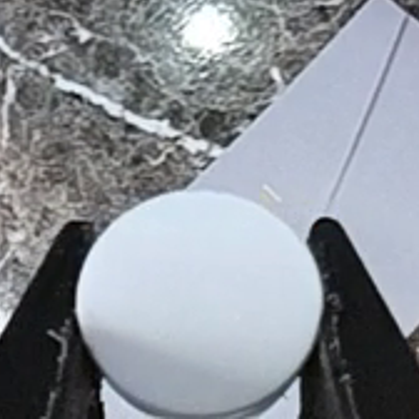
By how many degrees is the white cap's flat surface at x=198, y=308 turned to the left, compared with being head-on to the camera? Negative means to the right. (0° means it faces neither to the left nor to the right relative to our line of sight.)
5

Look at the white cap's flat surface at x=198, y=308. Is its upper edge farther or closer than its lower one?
Farther.

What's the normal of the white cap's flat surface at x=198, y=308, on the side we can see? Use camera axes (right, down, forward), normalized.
[-0.07, -0.29, -0.95]

